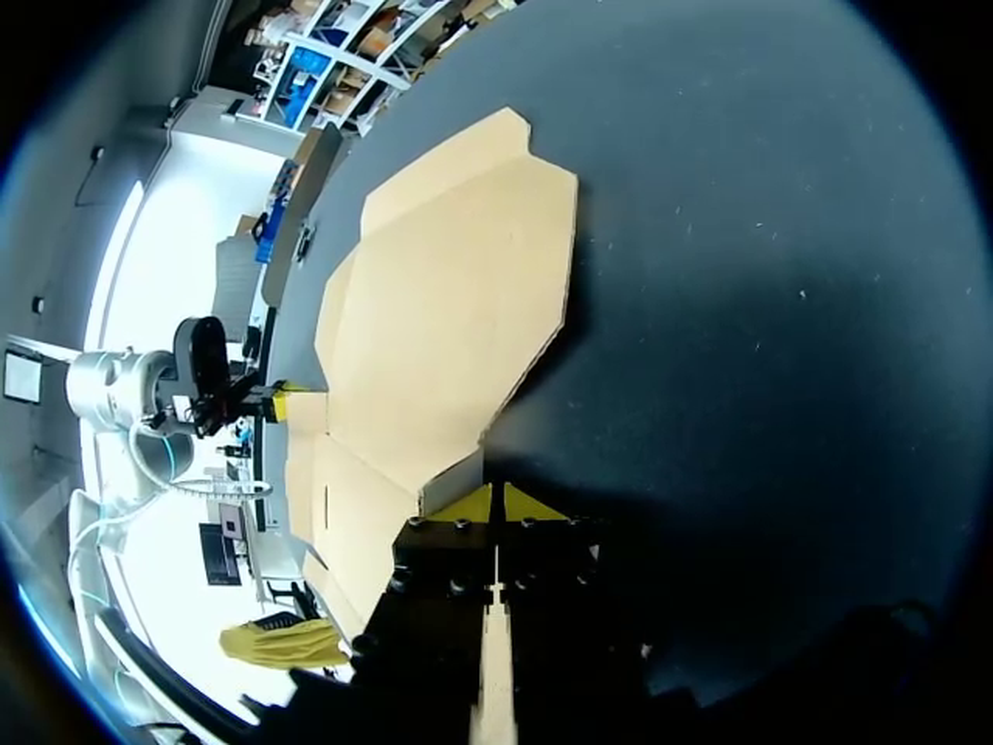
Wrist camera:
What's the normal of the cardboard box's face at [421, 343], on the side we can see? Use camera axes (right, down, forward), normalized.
[-0.68, -0.13, -0.72]
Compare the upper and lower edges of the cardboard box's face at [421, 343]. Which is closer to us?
The lower edge
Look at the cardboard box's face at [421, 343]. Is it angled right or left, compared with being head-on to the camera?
Left
